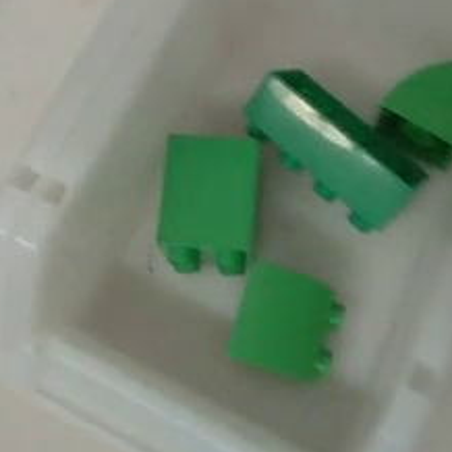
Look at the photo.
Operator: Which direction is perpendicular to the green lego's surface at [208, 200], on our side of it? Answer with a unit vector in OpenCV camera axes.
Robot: [-0.09, -0.21, -0.97]
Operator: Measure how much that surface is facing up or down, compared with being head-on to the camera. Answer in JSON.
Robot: {"direction": "up", "degrees": 14}
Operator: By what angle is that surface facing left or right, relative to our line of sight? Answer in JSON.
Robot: {"direction": "left", "degrees": 7}
